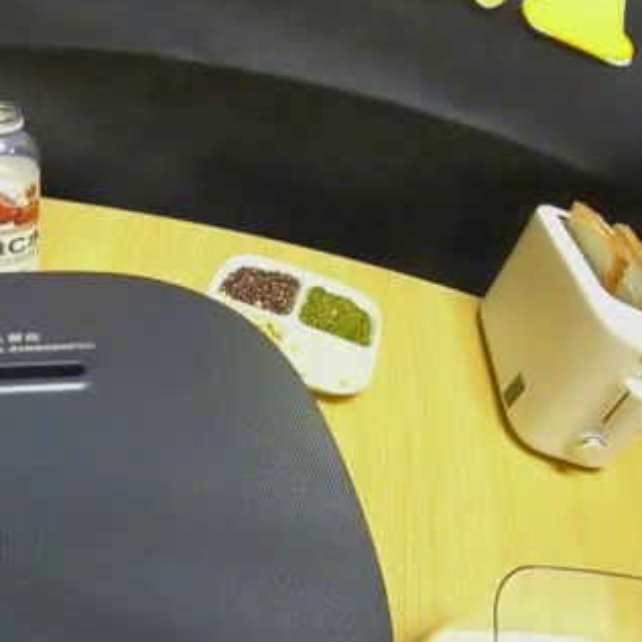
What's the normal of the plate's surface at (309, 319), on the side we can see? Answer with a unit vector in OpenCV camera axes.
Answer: x=0.28, y=-0.75, z=-0.60
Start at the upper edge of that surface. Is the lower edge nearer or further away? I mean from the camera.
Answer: Nearer.
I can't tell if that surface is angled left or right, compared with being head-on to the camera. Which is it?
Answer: Right.
